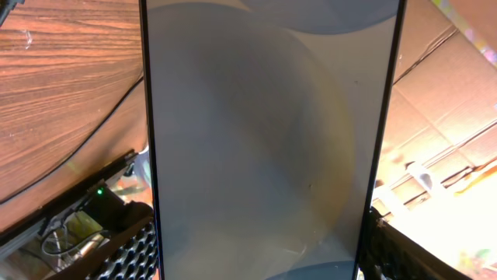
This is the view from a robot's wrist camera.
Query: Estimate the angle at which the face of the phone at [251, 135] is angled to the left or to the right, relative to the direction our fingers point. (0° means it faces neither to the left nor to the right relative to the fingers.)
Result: 1° left
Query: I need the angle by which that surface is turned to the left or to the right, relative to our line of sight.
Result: 0°
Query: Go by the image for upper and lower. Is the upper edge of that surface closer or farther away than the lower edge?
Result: closer
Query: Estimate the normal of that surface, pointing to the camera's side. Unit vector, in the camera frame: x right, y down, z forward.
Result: (-0.02, 0.28, -0.96)
